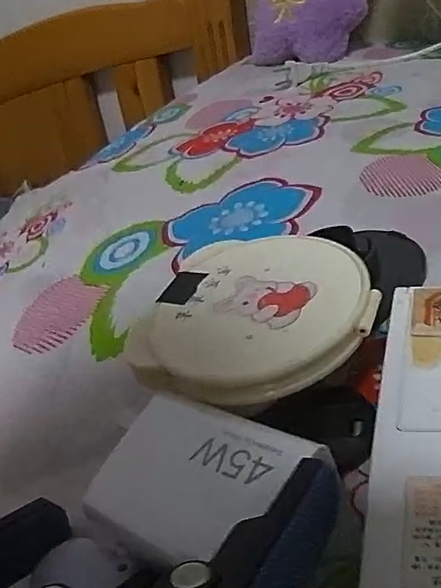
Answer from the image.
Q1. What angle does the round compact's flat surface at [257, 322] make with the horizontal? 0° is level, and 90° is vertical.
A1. 2°.

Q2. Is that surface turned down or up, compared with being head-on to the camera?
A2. Up.

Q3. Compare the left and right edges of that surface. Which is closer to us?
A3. Right.

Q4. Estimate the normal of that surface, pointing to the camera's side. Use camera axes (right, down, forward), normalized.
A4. [-0.29, -0.76, -0.58]

